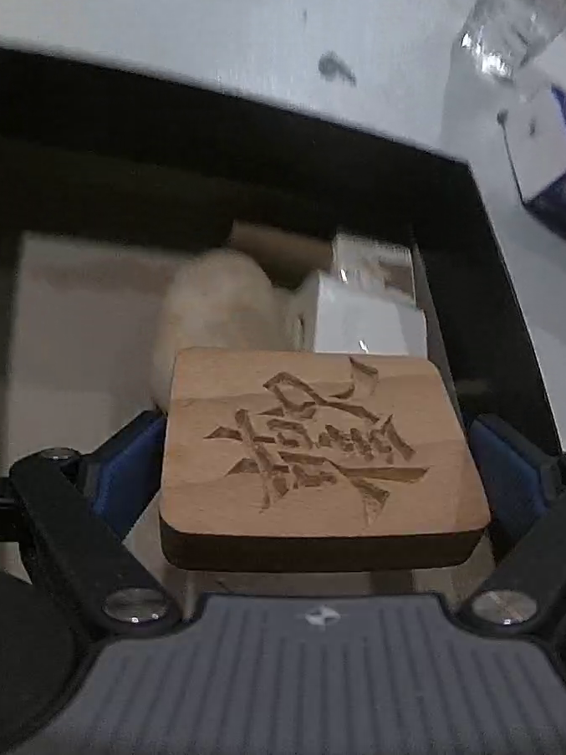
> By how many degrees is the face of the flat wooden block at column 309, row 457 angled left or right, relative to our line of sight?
6° right
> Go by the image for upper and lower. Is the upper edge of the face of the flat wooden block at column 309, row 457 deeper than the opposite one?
Yes
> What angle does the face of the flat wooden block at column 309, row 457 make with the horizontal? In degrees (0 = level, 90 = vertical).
30°
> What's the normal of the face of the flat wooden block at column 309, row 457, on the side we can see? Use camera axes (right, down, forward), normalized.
(0.06, -0.70, -0.71)
